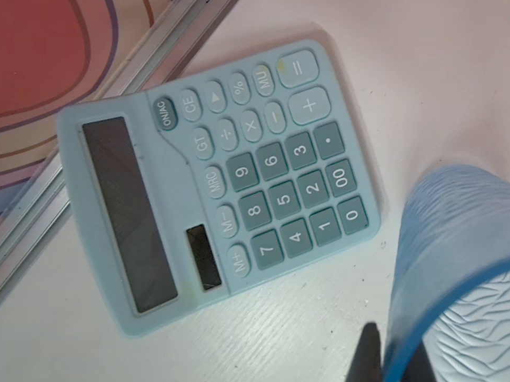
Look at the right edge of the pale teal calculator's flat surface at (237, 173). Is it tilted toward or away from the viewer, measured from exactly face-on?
Toward the viewer.
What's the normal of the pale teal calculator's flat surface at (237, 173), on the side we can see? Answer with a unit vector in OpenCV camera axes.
(-0.24, 0.05, -0.97)
